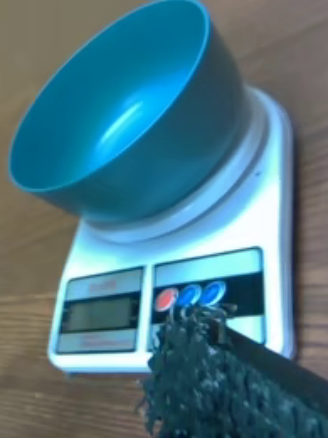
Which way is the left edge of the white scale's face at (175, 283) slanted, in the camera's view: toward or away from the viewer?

Away from the viewer.

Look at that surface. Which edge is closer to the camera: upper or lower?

The lower edge.

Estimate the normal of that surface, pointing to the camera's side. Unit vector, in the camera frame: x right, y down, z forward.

(-0.58, -0.48, -0.66)

